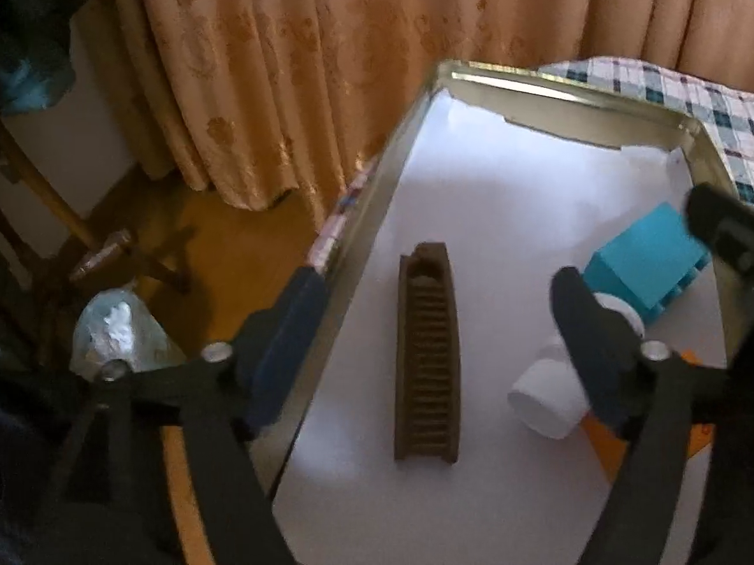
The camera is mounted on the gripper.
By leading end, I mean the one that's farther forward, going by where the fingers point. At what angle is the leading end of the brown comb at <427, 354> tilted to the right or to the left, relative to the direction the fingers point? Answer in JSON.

{"direction": "left", "degrees": 3}

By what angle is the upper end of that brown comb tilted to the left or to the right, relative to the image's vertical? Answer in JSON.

{"direction": "left", "degrees": 2}

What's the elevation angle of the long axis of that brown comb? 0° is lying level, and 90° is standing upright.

0 degrees

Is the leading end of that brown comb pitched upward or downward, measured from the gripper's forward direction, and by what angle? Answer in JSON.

{"direction": "up", "degrees": 27}

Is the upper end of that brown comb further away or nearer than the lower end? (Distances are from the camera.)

further away

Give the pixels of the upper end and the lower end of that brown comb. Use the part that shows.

<423, 243> and <431, 464>

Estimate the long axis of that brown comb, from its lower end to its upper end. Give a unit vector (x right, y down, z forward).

(0.05, -0.85, 0.52)

